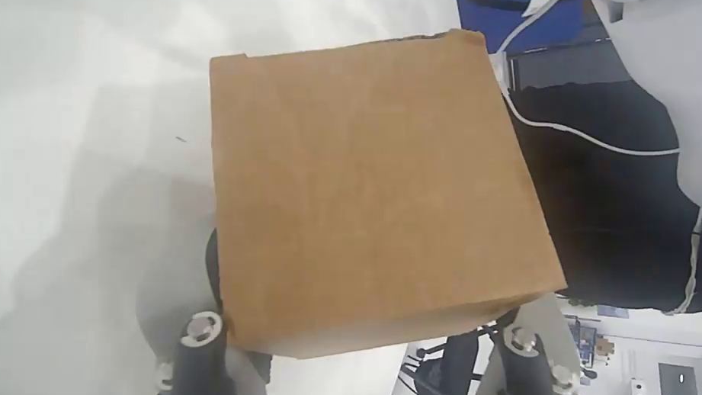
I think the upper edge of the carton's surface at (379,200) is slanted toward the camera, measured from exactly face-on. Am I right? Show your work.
Normal (right, down, forward): x=-0.07, y=-0.43, z=-0.90
Result: No
